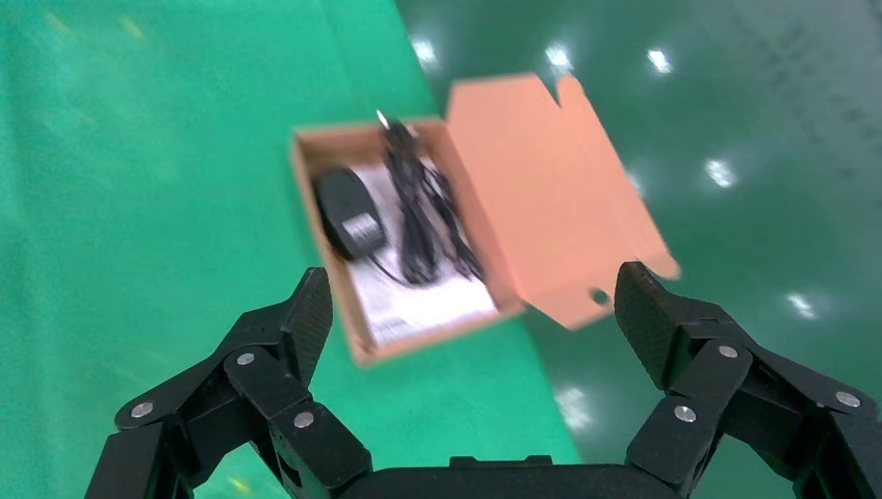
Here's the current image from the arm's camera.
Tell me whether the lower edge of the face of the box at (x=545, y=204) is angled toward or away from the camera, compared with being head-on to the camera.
toward
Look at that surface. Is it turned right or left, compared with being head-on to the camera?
right
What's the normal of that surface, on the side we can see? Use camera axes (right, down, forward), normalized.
(0.33, -0.38, -0.86)
